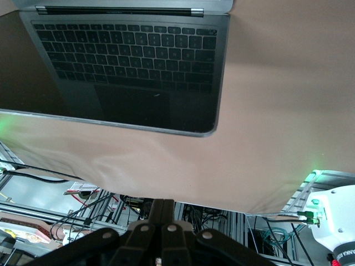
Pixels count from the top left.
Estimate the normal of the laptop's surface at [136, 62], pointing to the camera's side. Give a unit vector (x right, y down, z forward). (-0.05, -0.69, -0.72)
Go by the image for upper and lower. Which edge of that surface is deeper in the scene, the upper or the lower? the upper edge
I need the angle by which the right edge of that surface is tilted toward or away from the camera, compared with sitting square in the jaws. 2 degrees toward the camera
